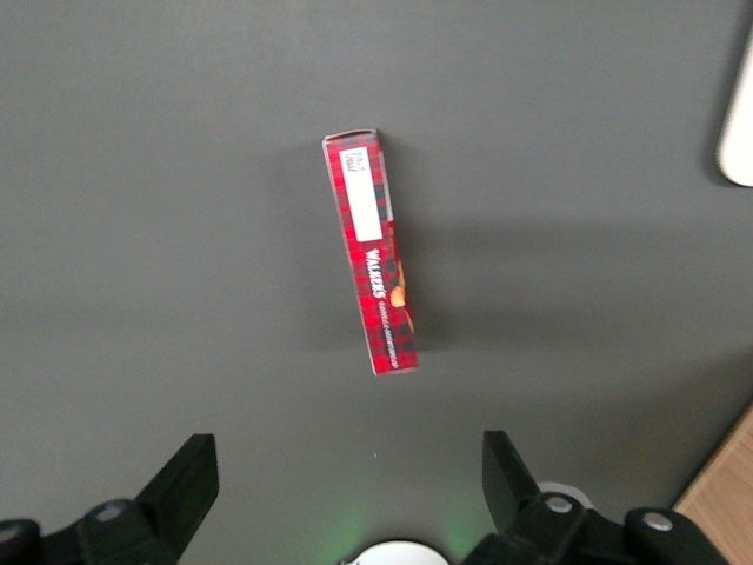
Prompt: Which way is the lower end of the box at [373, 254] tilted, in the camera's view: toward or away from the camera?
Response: away

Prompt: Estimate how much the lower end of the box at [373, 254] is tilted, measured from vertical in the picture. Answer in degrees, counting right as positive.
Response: 11

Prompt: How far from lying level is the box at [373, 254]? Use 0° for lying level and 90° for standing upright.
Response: 0°

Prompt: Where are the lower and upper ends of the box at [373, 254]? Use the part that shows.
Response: [396, 372] and [349, 132]

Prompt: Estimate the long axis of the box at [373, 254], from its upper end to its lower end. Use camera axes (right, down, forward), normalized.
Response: x=0.18, y=0.92, z=0.35

